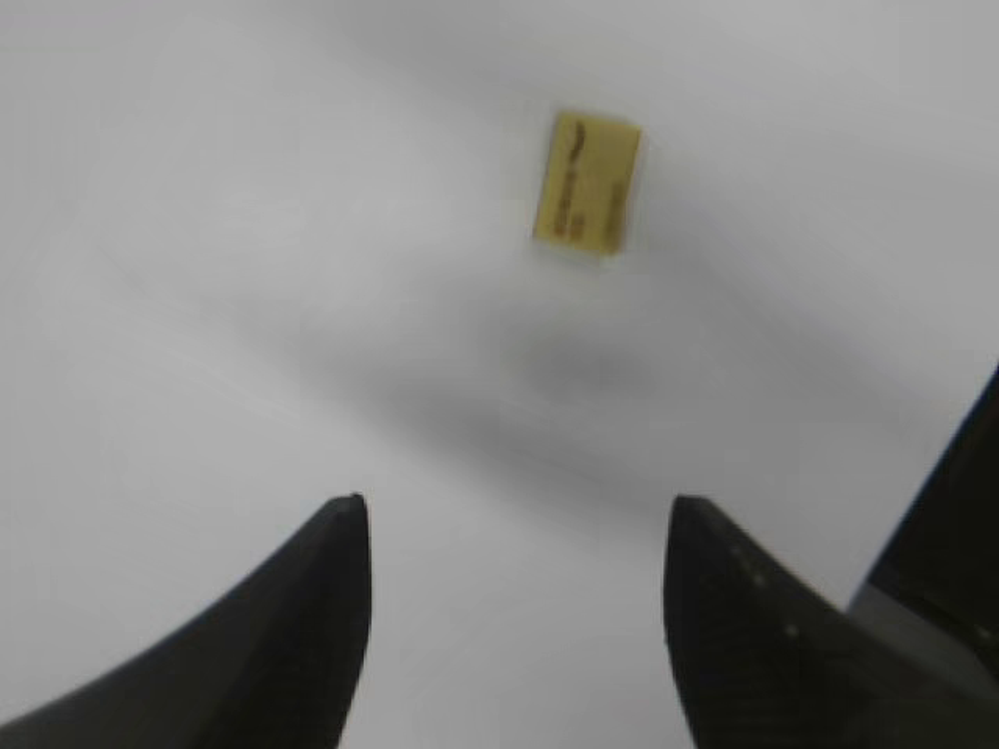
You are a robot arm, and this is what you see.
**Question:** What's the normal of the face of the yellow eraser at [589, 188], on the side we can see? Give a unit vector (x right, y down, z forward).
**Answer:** x=-0.03, y=0.16, z=-0.99

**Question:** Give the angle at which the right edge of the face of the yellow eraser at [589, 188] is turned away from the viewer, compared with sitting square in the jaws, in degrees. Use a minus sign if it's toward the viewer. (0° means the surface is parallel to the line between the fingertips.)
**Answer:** -2

